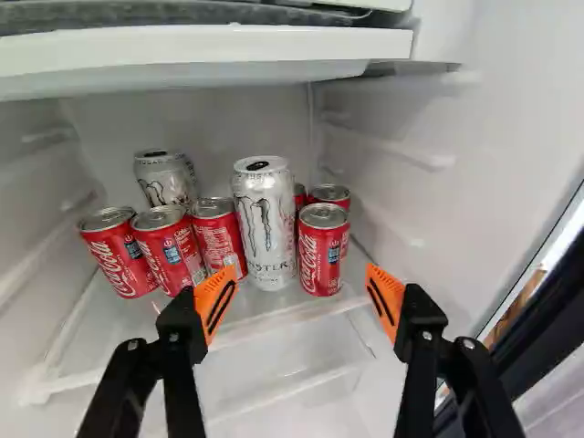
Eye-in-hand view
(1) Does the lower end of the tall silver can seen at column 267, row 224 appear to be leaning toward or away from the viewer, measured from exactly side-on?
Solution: Away from the viewer
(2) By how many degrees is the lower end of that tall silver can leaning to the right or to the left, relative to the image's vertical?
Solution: To the right by 6 deg
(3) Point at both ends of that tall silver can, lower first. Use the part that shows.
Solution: column 274, row 290 and column 260, row 156
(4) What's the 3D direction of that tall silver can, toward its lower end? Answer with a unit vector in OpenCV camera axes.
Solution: [0.03, 0.90, 0.44]
